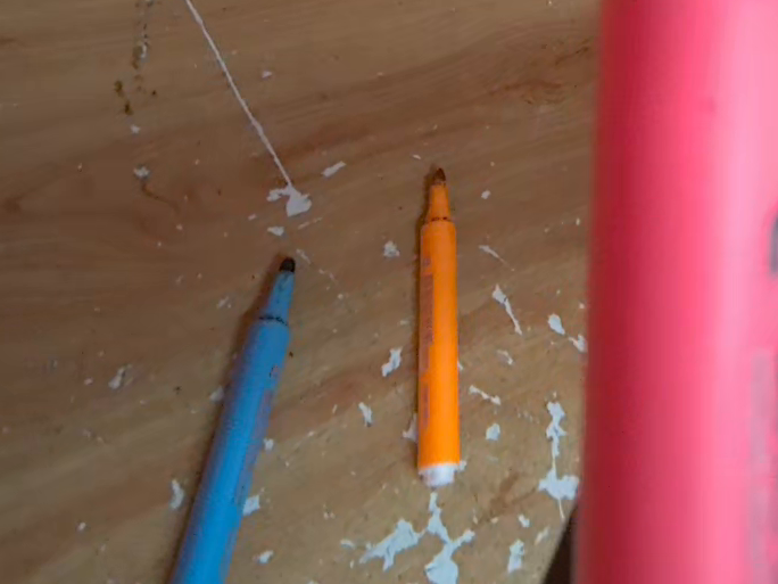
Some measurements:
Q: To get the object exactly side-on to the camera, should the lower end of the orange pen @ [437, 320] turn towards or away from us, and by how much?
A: turn it away from us by 16 deg
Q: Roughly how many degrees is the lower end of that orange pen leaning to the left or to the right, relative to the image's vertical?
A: 0 deg
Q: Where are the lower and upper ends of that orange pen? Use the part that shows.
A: [437, 487] and [437, 169]
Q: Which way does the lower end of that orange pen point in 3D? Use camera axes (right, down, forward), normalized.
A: (0.01, 0.95, -0.31)
